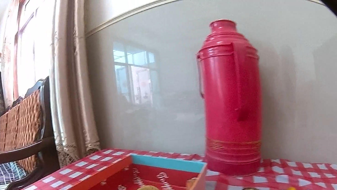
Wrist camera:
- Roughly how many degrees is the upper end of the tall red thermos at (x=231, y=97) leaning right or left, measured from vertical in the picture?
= 3° left
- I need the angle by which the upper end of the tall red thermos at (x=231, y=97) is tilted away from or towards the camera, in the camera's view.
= 3° towards
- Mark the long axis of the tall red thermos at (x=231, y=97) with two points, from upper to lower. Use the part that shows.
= (x=220, y=19) and (x=229, y=176)
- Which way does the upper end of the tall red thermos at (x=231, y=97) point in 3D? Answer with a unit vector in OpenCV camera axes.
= x=-0.10, y=-1.00, z=-0.01
